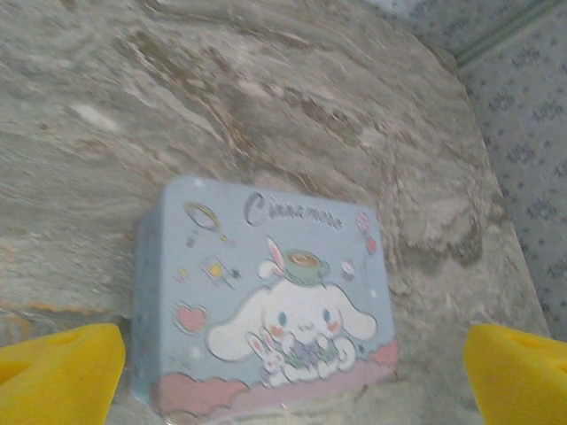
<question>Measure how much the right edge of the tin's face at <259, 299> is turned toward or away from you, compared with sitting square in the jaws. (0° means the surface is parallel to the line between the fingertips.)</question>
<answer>36 degrees away</answer>
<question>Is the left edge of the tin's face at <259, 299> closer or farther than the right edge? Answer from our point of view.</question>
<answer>closer</answer>
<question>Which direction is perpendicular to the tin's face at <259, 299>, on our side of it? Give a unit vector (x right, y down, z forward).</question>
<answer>[0.57, -0.27, -0.77]</answer>
